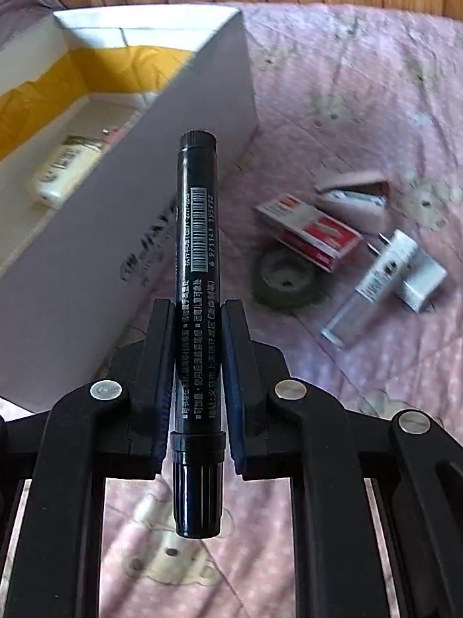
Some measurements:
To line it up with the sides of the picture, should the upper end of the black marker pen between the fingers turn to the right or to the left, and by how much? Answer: 0°.
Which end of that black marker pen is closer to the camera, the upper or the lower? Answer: Lower.
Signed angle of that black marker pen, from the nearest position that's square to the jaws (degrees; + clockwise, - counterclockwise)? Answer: -1
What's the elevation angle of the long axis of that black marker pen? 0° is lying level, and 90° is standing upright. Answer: 14°.
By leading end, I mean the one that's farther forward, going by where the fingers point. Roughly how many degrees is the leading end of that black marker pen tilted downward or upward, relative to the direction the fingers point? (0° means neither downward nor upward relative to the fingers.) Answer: 48° up.
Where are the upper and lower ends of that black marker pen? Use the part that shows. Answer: x=196, y=130 and x=199, y=538
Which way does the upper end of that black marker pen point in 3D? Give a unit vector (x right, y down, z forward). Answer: [-0.04, -0.97, 0.22]
